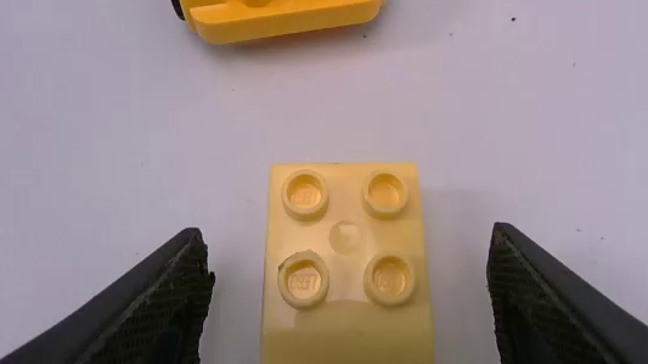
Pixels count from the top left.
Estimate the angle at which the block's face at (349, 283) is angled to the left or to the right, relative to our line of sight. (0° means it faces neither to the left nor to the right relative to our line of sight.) 3 degrees right
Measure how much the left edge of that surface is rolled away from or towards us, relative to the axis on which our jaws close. 4 degrees towards
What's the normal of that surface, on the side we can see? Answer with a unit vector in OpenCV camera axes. x=0.01, y=-0.27, z=-0.96
